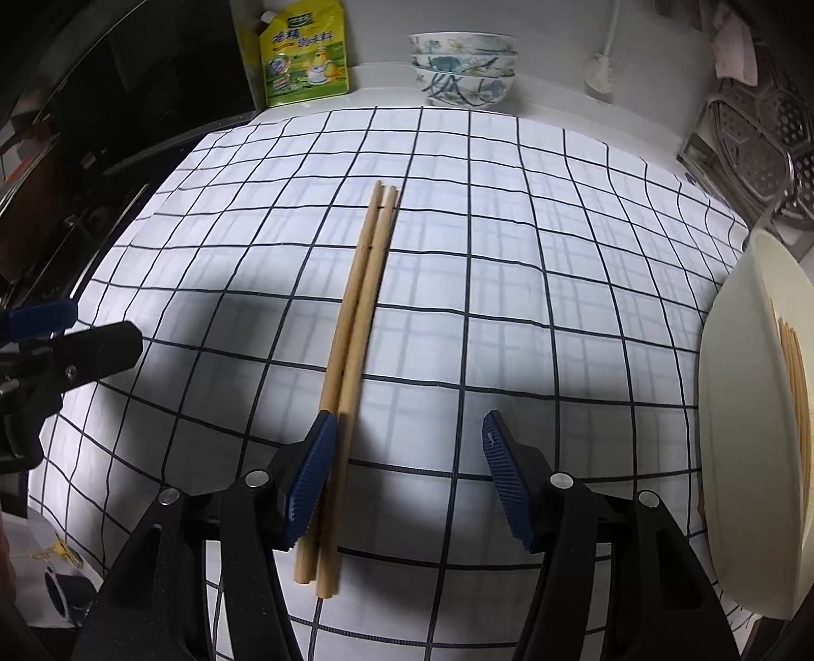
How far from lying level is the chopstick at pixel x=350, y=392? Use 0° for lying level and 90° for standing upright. 0°.
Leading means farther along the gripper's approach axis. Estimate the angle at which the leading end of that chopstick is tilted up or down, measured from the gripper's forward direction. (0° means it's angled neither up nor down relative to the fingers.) Up by 49°.
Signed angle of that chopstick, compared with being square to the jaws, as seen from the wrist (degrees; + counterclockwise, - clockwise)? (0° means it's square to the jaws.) -8
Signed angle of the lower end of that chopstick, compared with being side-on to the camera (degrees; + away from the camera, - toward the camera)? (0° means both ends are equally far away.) -27
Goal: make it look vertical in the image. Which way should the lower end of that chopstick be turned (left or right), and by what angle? Turn it right by 10°.
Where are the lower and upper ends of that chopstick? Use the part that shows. x=322, y=598 and x=393, y=187
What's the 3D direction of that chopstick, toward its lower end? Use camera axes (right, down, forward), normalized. [-0.10, 0.87, -0.49]
